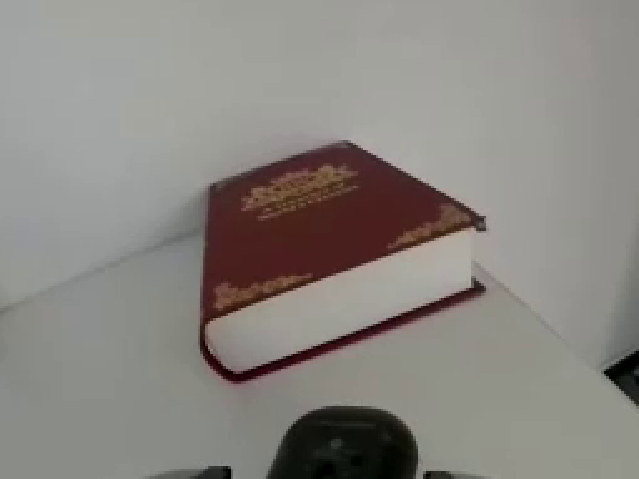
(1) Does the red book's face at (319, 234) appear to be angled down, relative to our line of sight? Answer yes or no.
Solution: No
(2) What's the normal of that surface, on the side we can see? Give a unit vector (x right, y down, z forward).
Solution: (-0.25, -0.86, -0.44)
